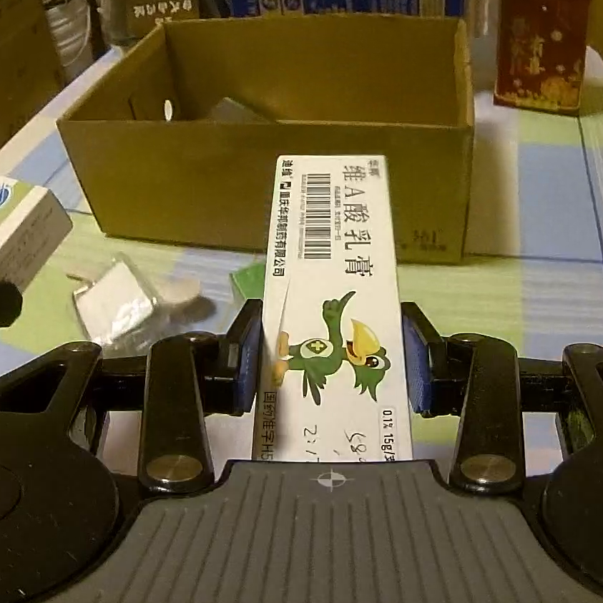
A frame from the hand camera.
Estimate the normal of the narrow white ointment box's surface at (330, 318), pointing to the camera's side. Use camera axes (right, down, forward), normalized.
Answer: x=-0.07, y=-0.53, z=-0.84
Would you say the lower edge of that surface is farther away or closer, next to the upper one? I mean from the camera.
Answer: closer
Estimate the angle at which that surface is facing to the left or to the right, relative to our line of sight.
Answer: 2 deg left
